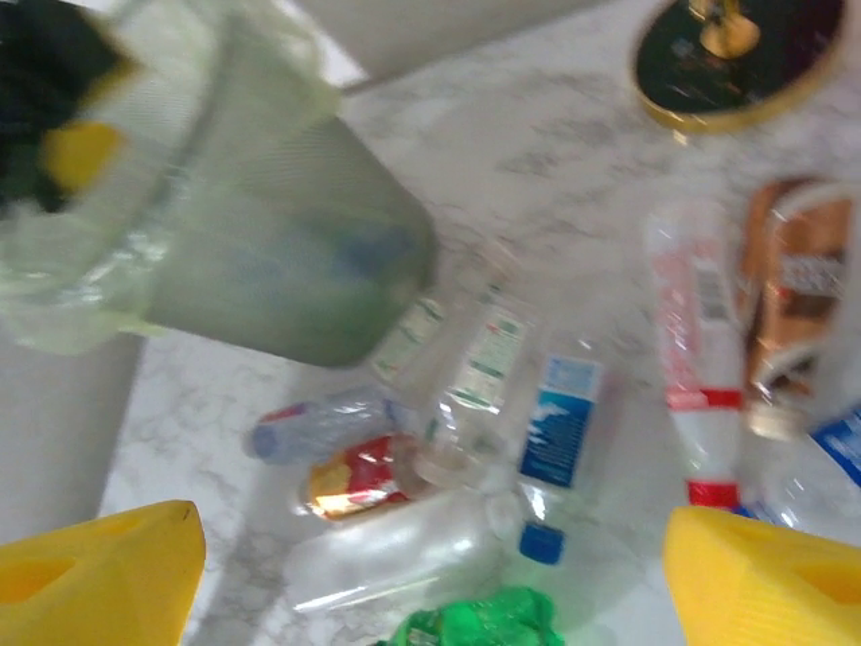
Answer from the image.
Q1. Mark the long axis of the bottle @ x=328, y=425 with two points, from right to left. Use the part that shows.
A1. x=406, y=402 and x=245, y=450

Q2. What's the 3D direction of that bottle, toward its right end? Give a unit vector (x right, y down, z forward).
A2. x=0.87, y=-0.32, z=-0.39

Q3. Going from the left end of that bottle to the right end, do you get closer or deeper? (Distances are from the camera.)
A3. Closer

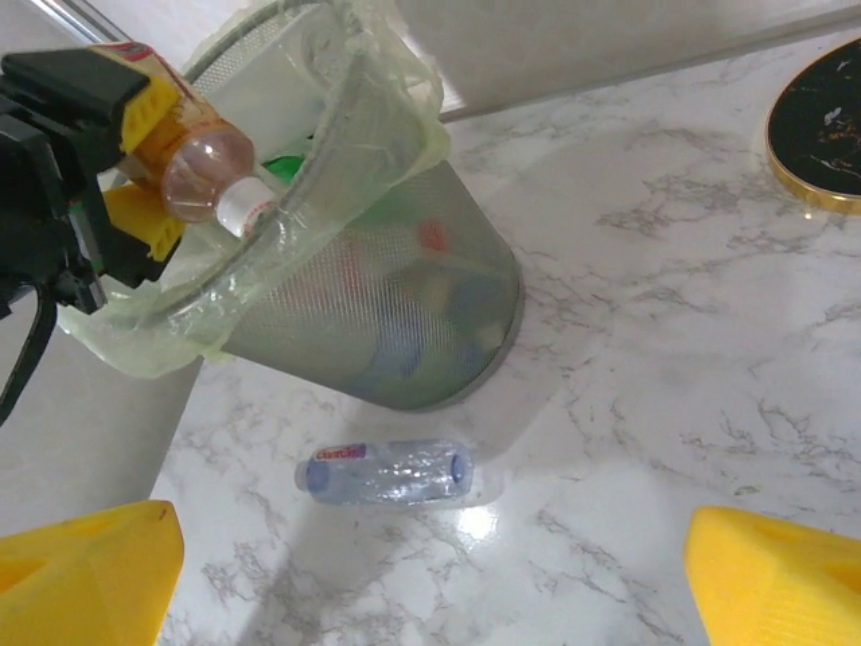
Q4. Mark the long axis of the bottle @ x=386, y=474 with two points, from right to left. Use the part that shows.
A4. x=474, y=469 and x=296, y=479

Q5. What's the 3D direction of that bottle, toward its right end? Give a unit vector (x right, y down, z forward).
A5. x=0.88, y=-0.18, z=-0.45

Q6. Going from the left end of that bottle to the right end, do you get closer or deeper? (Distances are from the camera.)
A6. Closer

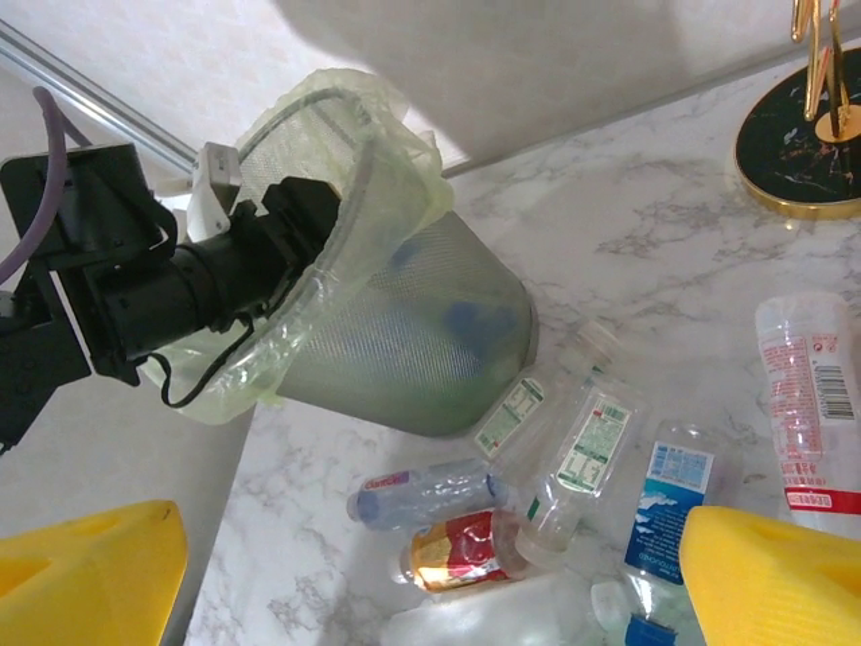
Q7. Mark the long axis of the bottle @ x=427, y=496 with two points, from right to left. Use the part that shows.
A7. x=506, y=480 and x=347, y=511

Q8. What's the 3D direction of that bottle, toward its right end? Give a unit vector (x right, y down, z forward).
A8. x=0.81, y=-0.32, z=-0.49

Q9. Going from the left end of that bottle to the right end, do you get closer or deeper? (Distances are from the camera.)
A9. Closer

